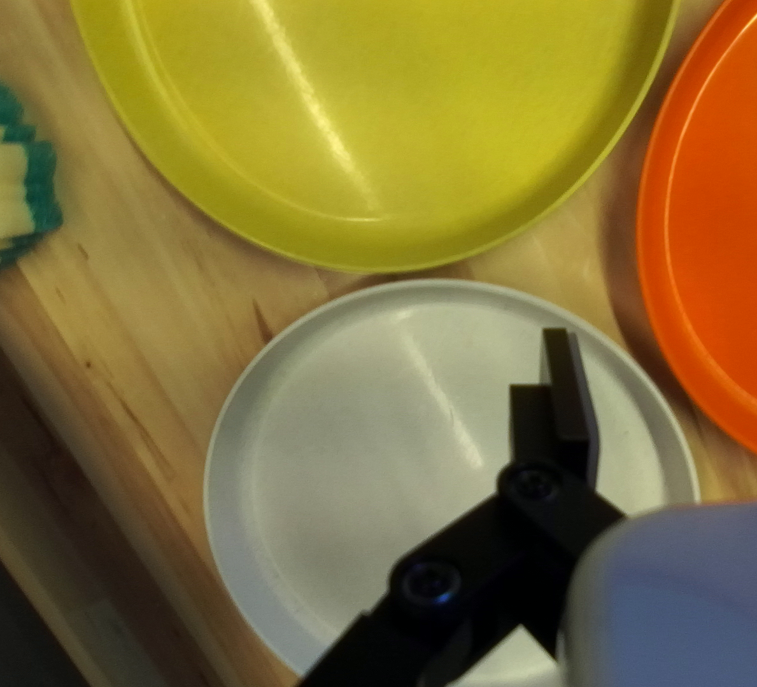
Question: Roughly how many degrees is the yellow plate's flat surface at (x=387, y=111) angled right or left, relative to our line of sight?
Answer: 14° left

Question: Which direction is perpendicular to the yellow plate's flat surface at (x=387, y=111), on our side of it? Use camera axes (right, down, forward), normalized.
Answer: (-0.25, 0.27, -0.93)

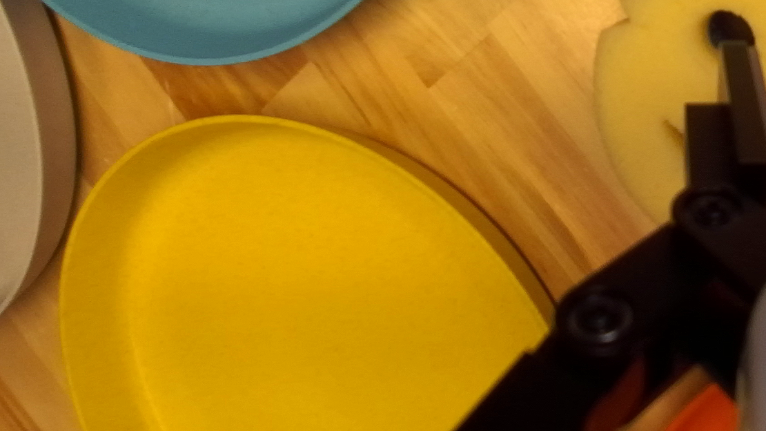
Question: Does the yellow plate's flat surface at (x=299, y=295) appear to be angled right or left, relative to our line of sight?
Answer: left

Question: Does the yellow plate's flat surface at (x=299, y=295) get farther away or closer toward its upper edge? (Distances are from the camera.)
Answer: closer

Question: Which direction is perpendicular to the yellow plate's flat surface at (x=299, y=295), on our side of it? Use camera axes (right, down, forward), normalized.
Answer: (-0.58, 0.36, -0.73)

